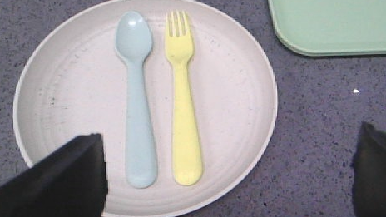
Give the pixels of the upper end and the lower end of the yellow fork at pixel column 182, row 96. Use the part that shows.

column 175, row 11 and column 188, row 185

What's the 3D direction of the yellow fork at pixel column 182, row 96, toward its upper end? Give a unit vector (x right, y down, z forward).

x=-0.08, y=-0.86, z=0.50

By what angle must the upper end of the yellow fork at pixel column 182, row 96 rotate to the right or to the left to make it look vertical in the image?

Turn it 4° right.

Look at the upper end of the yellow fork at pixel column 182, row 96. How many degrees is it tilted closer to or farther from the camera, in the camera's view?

33° farther.

